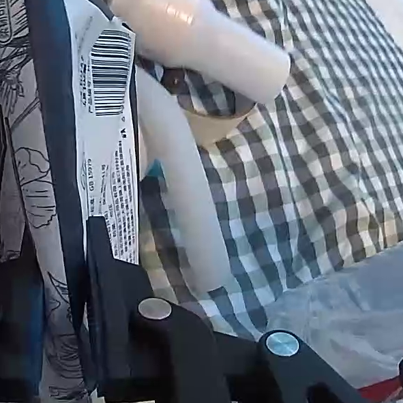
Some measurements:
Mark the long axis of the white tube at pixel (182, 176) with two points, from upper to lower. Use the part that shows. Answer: (143, 64) and (216, 288)
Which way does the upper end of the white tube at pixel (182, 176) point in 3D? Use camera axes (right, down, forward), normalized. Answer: x=-0.31, y=-0.94, z=-0.10
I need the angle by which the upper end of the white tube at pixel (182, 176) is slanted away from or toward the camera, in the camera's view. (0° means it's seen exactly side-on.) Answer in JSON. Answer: {"direction": "toward", "degrees": 2}
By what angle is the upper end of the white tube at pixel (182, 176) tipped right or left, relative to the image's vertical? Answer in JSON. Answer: {"direction": "left", "degrees": 18}
